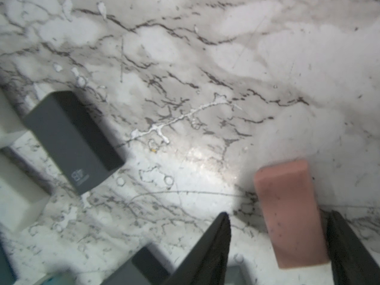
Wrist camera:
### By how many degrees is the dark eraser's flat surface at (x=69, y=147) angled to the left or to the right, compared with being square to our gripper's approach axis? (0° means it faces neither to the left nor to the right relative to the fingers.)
6 deg to the left.

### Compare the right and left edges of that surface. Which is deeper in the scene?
The left edge.

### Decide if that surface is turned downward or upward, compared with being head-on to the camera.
Downward.

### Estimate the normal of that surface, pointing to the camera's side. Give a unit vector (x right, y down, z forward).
(-0.49, 0.29, -0.83)

